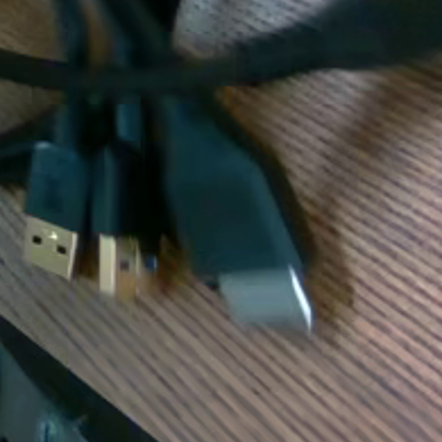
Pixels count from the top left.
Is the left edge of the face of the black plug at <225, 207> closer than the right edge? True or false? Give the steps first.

Normal (right, down, forward): [-0.26, 0.02, -0.97]
Result: False

